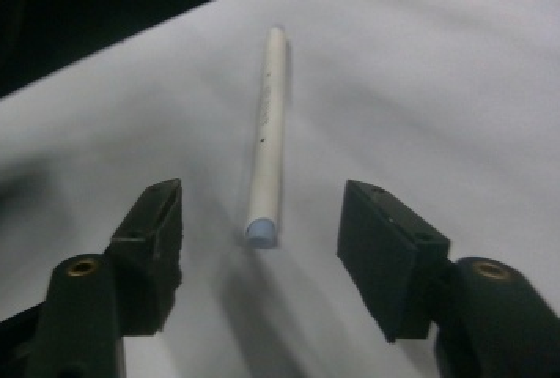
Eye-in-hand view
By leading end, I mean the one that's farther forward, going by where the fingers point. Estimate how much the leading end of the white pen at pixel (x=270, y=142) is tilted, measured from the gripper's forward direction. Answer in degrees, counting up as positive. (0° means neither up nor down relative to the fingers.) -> 37
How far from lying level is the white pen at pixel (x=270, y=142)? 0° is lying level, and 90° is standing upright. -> 0°
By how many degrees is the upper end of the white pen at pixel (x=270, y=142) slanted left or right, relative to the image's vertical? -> Right by 4°
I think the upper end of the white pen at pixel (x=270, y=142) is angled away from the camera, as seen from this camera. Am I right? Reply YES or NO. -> YES
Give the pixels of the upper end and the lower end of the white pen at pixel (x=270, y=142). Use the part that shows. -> (x=278, y=27) and (x=262, y=248)
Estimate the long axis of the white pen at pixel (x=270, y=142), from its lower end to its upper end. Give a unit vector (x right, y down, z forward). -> x=0.04, y=-0.82, z=0.58
